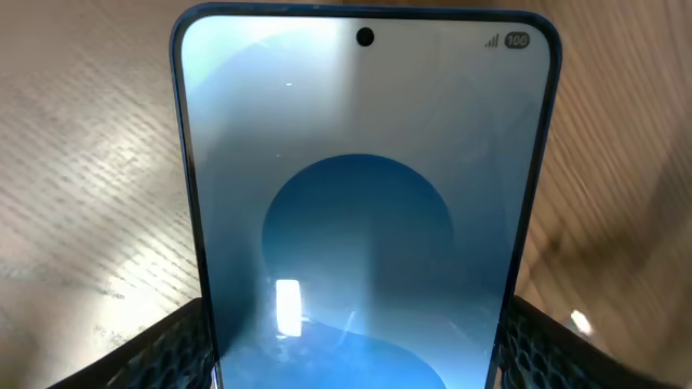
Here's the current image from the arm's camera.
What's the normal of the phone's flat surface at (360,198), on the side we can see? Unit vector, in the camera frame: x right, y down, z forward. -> [-0.03, 0.32, -0.95]
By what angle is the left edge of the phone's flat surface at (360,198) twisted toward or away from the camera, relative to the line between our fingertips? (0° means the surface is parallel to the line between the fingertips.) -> away by 1 deg
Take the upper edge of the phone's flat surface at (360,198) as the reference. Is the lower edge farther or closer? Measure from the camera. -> farther
